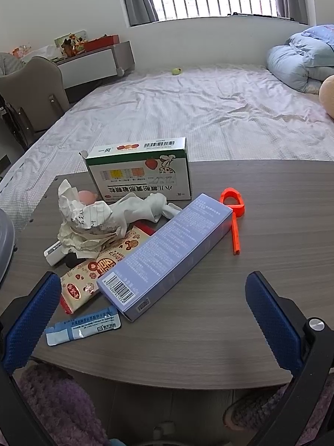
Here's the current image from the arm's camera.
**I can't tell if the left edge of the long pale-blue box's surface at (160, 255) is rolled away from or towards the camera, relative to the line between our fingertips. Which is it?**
away

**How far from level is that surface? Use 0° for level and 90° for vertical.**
0 degrees

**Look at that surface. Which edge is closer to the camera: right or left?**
right

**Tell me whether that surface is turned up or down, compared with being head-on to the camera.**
up

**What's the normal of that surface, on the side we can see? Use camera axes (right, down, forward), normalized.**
[-0.13, -0.65, -0.75]

